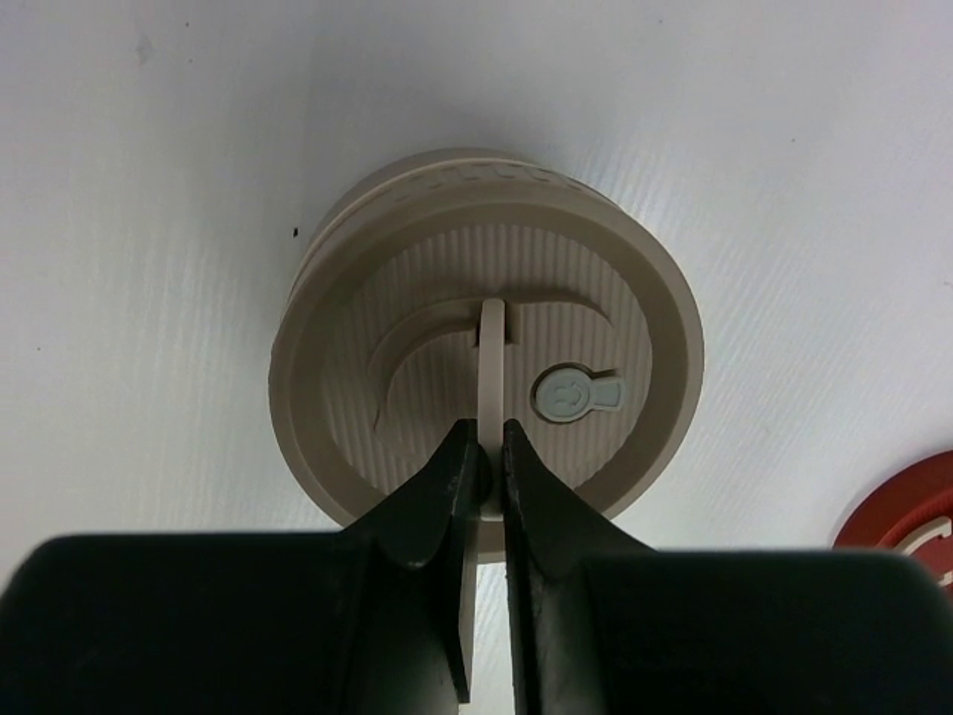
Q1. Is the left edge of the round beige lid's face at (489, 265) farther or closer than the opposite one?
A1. Closer.

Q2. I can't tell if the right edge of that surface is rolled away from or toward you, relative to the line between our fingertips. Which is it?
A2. Away.

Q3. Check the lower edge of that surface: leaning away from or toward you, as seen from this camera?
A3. Away.

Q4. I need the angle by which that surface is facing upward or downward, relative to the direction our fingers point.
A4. Up by 22°.

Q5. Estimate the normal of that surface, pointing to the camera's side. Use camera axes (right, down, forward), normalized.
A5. (0.12, 0.46, -0.88)

